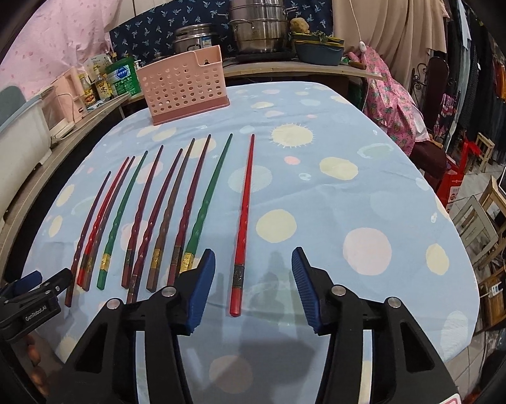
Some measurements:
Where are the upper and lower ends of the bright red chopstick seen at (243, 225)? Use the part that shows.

(253, 134) and (234, 316)

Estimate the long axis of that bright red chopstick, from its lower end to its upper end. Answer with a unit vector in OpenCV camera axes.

x=0.05, y=-0.74, z=0.68

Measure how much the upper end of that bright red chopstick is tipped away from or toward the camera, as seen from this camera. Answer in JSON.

{"direction": "away", "degrees": 46}

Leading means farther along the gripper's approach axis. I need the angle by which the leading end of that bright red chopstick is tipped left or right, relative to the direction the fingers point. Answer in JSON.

{"direction": "right", "degrees": 3}

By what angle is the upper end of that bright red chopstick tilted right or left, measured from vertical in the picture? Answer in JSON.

{"direction": "right", "degrees": 6}

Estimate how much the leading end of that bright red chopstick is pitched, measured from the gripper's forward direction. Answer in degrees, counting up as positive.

34

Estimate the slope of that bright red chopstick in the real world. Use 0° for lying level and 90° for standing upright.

1 degree.

